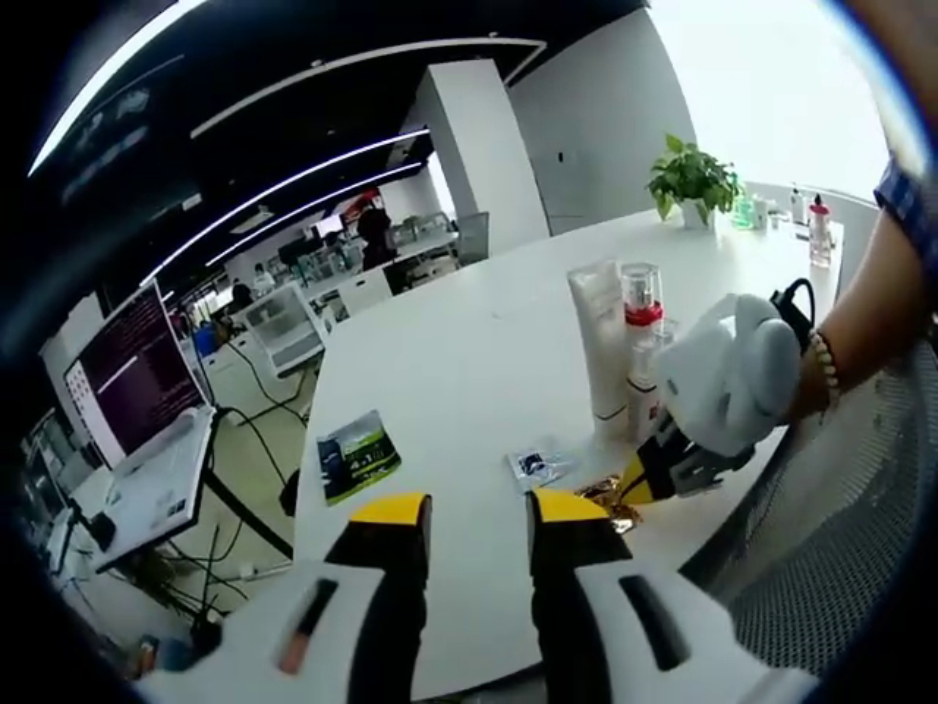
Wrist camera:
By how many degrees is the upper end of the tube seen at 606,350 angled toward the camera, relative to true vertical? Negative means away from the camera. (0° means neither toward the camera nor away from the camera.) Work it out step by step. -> Ends: upper 592,263; lower 612,437
Axis, lower to upper (right, down, forward): [-0.30, -0.87, -0.39]
Up: [-0.30, -0.84, -0.45]
Result: -4
